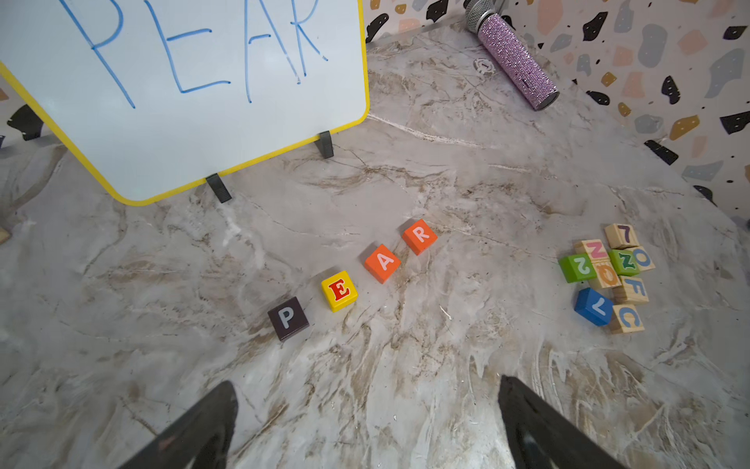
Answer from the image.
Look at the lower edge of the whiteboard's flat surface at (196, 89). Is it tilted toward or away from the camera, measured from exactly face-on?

away from the camera

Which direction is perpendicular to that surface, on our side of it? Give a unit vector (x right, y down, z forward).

[0.55, 0.55, -0.63]

